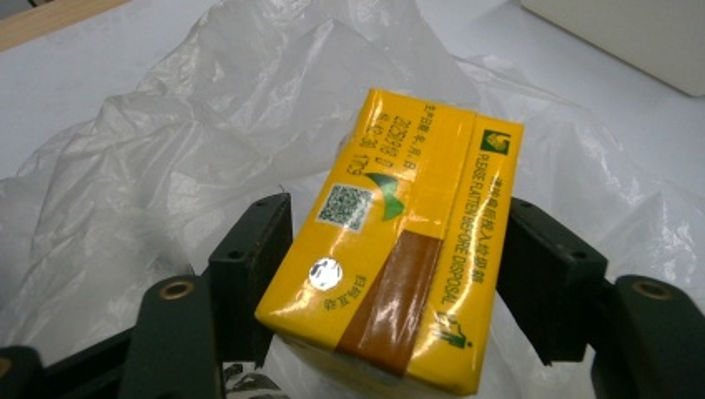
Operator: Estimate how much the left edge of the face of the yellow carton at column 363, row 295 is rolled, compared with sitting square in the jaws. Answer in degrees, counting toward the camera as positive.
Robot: -1
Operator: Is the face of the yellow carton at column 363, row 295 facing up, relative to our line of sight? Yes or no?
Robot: yes
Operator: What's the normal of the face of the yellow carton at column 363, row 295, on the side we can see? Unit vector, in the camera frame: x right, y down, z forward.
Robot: [-0.02, -0.53, -0.85]
